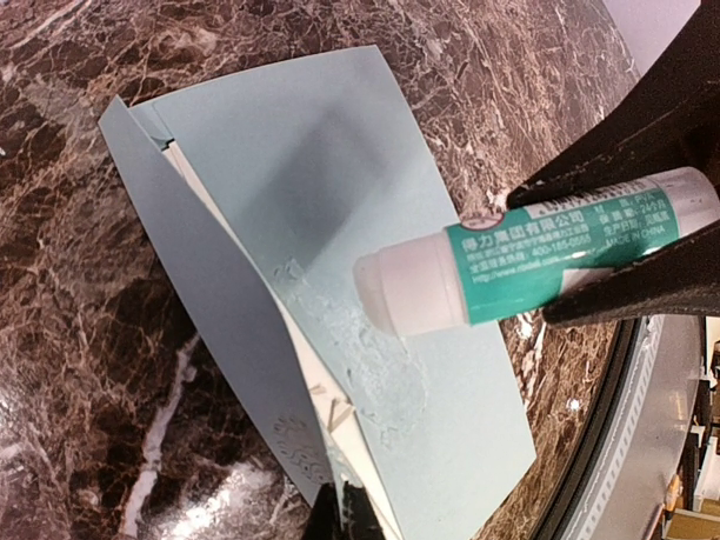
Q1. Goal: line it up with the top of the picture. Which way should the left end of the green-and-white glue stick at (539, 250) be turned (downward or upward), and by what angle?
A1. turn it 19 degrees up

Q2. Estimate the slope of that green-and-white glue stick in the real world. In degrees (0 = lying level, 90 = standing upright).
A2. 46 degrees

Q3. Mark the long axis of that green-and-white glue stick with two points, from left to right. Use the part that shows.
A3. (363, 309) and (714, 186)

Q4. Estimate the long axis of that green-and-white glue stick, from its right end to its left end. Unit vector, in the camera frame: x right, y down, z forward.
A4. (-0.92, 0.32, 0.22)

